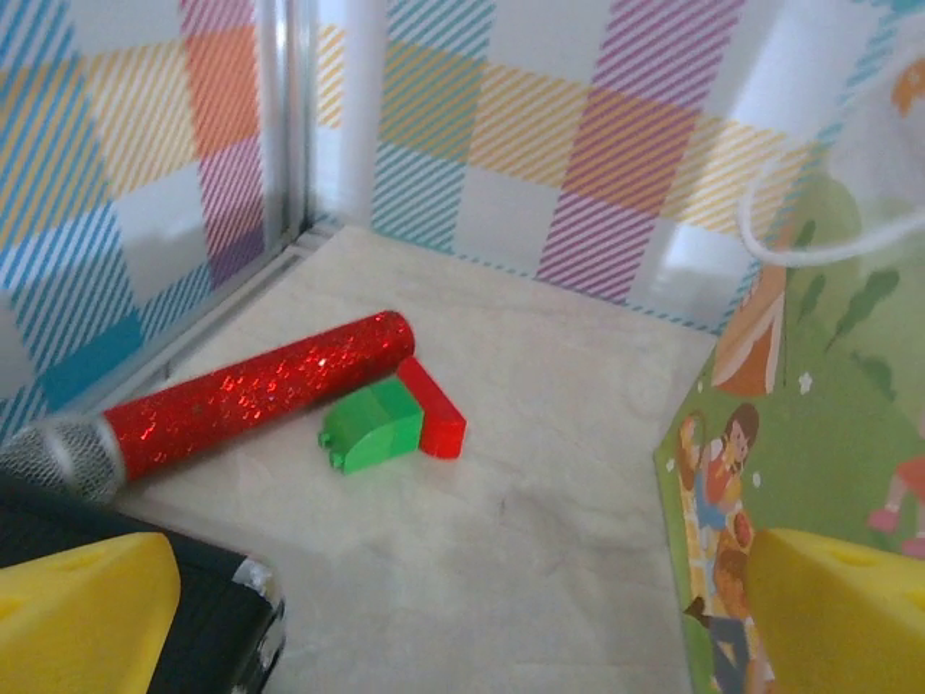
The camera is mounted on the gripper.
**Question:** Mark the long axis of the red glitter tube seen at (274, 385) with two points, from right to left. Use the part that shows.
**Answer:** (412, 333) and (114, 446)

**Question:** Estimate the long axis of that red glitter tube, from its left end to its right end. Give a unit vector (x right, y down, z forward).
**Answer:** [0.71, -0.31, 0.63]

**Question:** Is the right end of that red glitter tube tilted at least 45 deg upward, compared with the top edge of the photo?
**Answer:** No

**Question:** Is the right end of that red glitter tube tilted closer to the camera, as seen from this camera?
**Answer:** No

